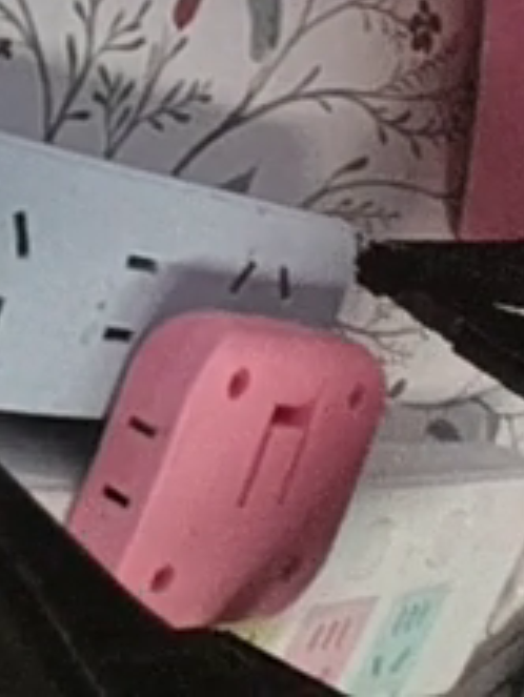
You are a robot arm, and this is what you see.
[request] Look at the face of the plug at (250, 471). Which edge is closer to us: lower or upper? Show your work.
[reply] Normal (right, down, forward): [0.75, 0.26, -0.61]
Result: upper
